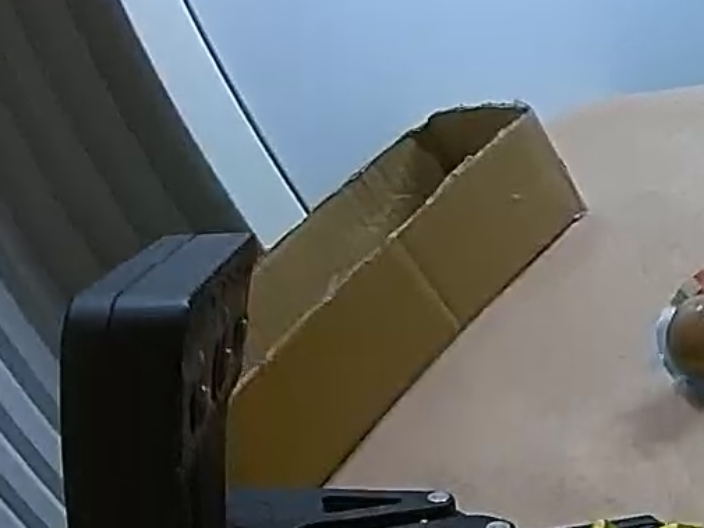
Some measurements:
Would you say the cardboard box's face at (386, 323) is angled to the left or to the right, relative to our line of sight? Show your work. Normal (right, down, forward): x=0.34, y=0.14, z=-0.93
Result: Right
